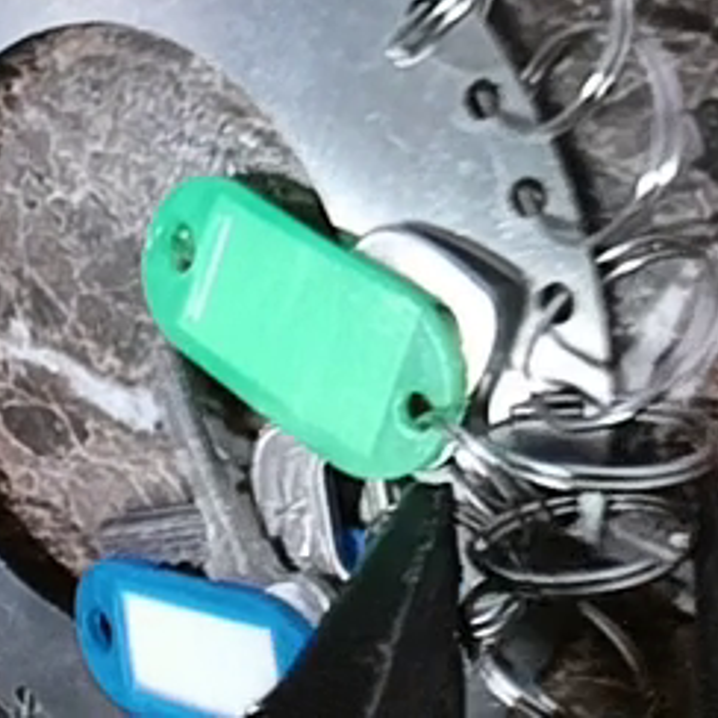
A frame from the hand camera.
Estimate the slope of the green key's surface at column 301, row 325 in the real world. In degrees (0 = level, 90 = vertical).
4°.
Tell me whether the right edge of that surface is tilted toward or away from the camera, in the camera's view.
Toward.
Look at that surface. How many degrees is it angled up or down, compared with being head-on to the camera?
6° down.
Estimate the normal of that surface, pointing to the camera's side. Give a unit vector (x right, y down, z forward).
x=-0.53, y=0.12, z=-0.84
